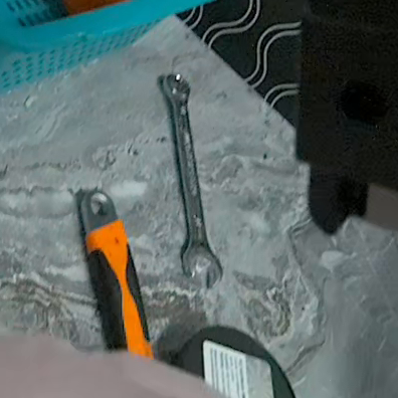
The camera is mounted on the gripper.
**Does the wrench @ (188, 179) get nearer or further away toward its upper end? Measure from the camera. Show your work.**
Ends: upper (174, 73); lower (202, 287)
Axis, lower to upper (right, down, forward): (-0.11, -0.82, 0.56)
Result: Further away

